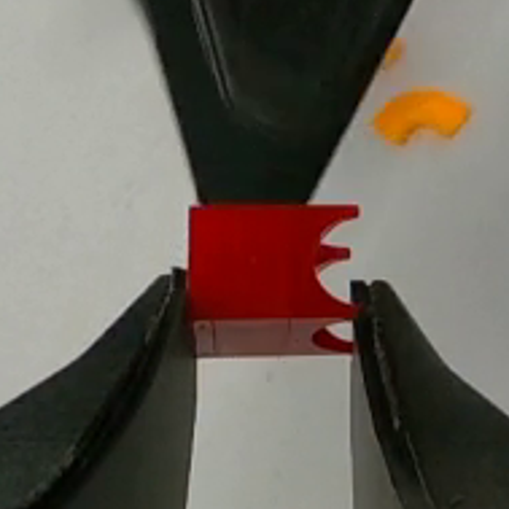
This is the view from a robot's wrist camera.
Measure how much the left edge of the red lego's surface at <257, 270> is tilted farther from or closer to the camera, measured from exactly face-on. 6° farther
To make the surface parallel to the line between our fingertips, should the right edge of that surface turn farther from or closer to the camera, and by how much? Turn it 2° farther from the camera
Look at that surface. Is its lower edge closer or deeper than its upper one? Closer
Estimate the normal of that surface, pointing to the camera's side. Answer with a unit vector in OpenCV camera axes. [-0.10, -0.27, -0.96]
